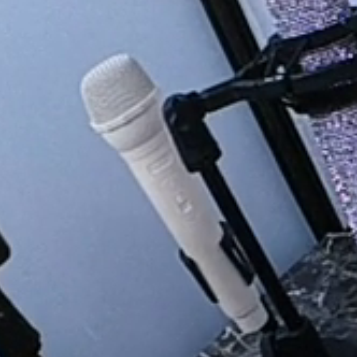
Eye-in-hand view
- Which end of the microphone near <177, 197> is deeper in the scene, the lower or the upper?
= Lower
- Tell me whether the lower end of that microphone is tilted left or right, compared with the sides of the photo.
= Right
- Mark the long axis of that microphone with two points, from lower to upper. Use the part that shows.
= <260, 329> and <100, 63>
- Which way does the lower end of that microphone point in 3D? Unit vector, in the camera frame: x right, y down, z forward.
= x=0.48, y=0.78, z=0.40
